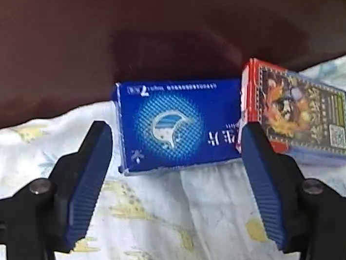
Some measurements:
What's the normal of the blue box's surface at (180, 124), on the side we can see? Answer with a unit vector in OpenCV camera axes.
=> [0.20, -0.26, -0.94]
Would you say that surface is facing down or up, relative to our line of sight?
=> Up
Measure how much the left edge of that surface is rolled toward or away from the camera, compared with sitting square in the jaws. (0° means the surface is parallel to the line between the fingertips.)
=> Toward by 11 degrees
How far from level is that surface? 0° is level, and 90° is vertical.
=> 16 degrees
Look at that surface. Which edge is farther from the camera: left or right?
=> Right
